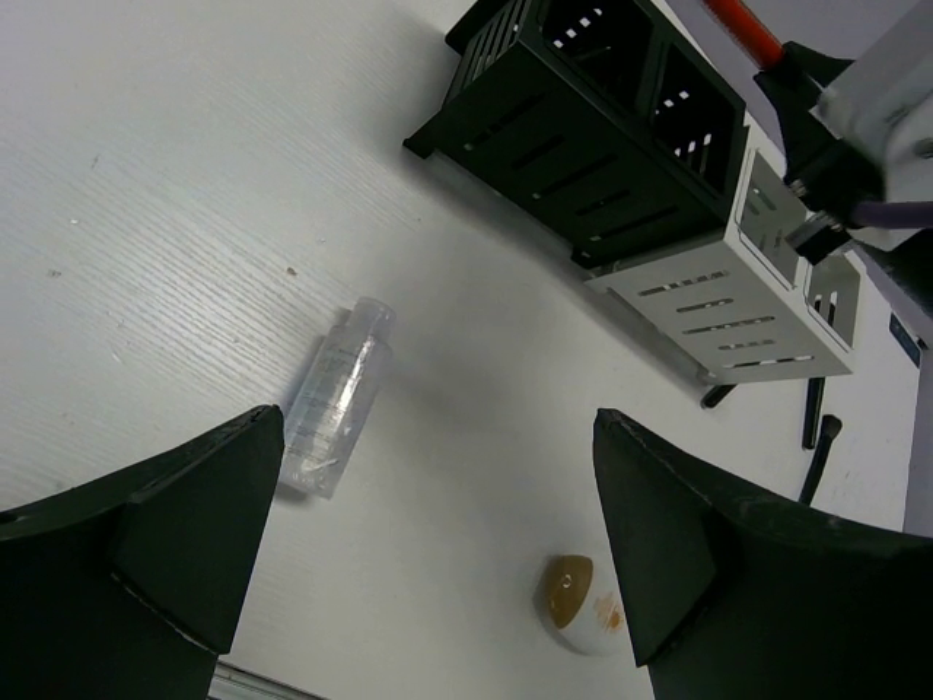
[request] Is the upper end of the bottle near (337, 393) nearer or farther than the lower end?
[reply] Farther.
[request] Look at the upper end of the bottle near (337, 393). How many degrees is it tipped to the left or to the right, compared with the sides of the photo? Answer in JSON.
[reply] {"direction": "right", "degrees": 23}
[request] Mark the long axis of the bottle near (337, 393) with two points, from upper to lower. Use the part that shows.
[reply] (376, 300) and (297, 489)
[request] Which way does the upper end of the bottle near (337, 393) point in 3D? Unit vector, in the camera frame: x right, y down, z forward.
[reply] (0.30, -0.88, 0.37)
